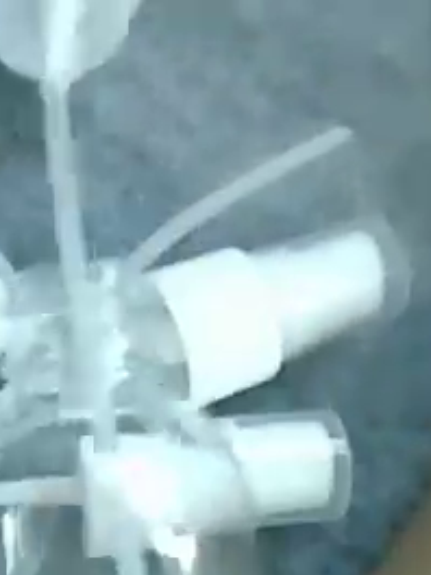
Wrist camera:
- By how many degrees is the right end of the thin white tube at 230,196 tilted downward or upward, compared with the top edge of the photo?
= upward by 31 deg
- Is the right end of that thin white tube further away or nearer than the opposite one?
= further away
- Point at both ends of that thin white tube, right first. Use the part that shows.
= 348,126 and 122,261
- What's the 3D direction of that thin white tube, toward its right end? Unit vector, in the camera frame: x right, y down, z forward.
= (0.81, -0.47, 0.36)
